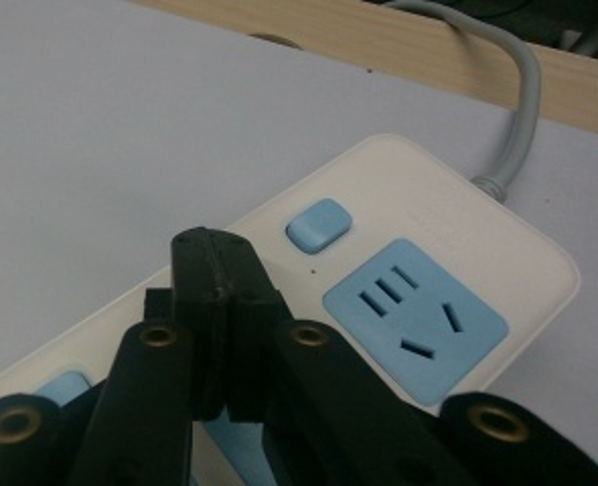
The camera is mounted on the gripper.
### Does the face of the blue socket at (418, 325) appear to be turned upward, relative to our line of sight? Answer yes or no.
yes

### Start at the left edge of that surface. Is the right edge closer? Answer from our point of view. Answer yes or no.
no

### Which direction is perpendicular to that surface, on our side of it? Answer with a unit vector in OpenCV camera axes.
(0.24, -0.52, -0.82)

